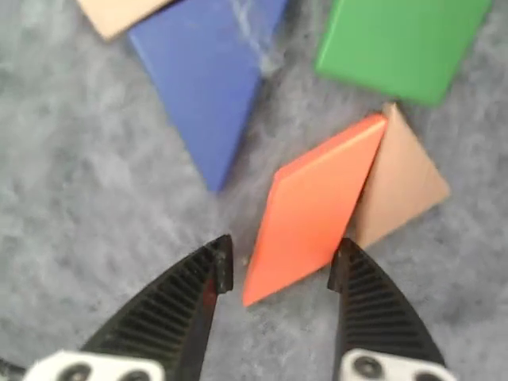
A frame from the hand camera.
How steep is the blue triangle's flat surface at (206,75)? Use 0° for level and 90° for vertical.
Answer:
0°
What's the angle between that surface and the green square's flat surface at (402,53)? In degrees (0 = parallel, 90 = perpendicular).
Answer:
1°
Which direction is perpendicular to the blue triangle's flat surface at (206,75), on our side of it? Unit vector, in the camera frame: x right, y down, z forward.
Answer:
[0.05, 0.42, -0.90]
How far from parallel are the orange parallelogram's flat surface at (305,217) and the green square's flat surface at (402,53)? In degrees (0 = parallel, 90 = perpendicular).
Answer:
1°
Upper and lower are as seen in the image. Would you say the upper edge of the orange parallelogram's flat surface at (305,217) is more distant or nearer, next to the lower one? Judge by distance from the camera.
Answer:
nearer
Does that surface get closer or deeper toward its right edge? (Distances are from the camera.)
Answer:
deeper
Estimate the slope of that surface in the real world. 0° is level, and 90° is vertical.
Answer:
2°
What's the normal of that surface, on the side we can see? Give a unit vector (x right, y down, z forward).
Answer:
[0.07, 0.43, -0.90]
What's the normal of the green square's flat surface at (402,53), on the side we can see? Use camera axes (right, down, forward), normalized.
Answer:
[0.05, 0.44, -0.89]
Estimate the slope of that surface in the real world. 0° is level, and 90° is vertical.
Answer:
1°
